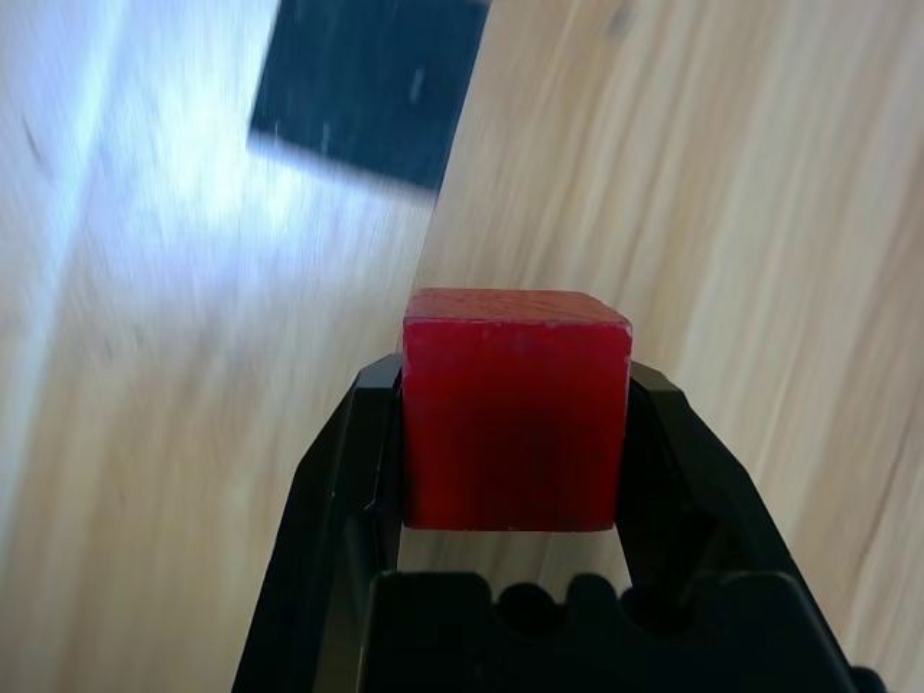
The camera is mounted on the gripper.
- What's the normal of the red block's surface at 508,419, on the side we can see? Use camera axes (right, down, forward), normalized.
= (-0.01, 0.23, -0.97)
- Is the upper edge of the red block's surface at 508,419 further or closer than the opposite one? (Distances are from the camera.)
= closer
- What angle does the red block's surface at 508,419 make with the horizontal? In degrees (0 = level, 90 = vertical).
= 15°
